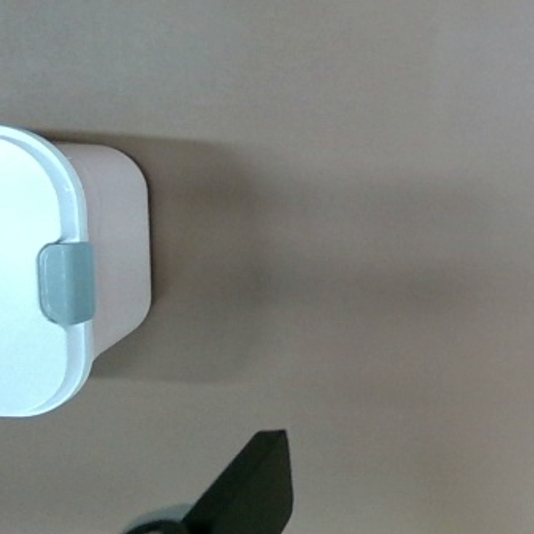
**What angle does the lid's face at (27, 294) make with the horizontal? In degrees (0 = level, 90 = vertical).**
1°

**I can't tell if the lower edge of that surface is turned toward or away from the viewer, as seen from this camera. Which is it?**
away from the viewer

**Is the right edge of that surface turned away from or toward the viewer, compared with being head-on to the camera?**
toward the viewer

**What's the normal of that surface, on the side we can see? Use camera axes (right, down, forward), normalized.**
(-0.40, 0.24, -0.89)

